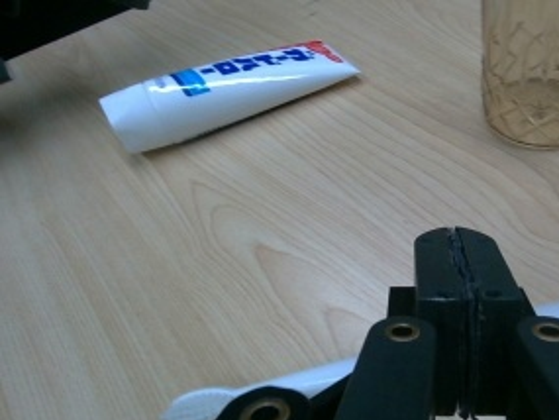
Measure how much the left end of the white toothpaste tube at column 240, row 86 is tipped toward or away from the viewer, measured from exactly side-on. 8 deg toward
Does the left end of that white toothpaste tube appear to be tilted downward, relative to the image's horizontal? yep
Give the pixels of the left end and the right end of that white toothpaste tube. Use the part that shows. column 112, row 125 and column 352, row 53
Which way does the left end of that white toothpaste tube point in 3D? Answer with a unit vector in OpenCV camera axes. (-0.91, 0.40, -0.11)
